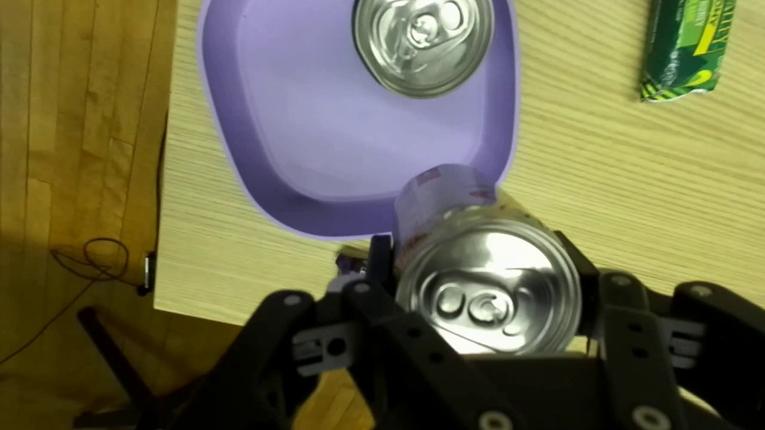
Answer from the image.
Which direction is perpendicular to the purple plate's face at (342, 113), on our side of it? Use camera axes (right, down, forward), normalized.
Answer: [0.04, 0.50, -0.86]
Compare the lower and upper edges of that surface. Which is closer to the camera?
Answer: upper
